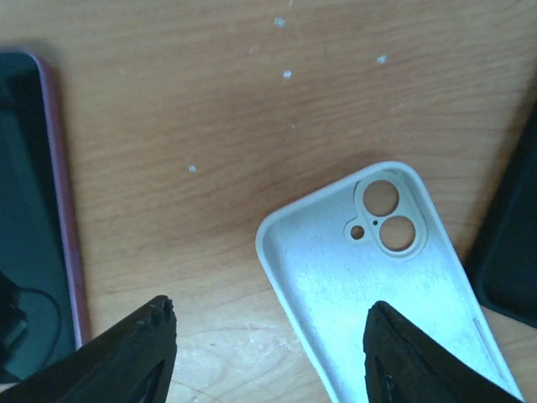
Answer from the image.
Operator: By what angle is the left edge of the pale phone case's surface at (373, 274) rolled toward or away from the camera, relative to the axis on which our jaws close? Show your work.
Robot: Normal (right, down, forward): x=-0.02, y=0.07, z=-1.00
Line between the fingertips: x=1.00, y=-0.01, z=-0.02
Result: 0°
